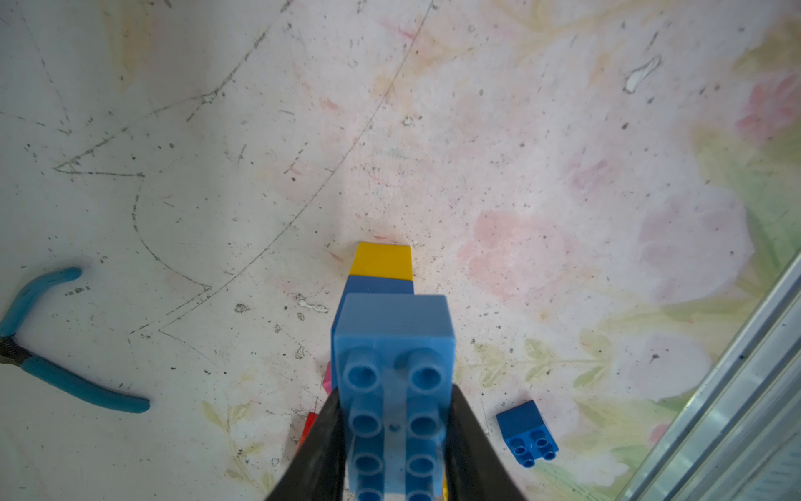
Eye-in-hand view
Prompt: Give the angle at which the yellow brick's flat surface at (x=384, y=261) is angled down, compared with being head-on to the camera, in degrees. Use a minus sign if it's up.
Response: -63

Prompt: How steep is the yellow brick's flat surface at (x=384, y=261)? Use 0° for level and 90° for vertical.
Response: 90°

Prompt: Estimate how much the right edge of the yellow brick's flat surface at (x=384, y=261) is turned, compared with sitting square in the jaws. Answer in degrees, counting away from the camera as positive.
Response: 4

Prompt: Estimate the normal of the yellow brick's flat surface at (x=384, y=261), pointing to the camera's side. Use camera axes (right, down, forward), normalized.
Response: (0.08, -0.91, -0.41)

